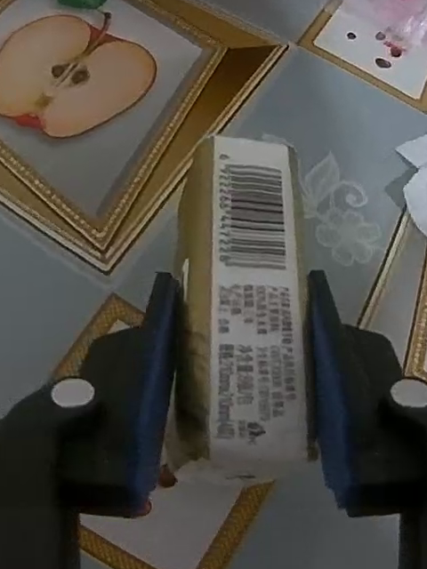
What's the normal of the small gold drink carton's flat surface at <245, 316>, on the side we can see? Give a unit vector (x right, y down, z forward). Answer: (0.13, -0.44, -0.89)
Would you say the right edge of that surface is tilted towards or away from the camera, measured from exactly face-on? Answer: away
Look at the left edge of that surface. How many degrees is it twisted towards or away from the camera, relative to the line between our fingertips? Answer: towards by 8 degrees
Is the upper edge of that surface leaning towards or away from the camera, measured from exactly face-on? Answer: away
